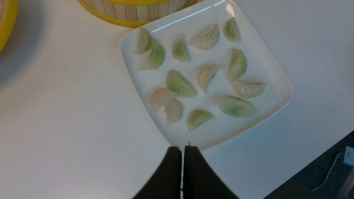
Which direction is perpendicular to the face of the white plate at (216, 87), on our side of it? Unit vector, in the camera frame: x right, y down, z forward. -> (0.09, -0.31, -0.95)
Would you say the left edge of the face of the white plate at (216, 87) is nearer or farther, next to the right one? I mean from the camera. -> nearer
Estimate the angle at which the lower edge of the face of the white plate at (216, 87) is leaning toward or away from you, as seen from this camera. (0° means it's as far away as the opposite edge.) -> toward by 22°
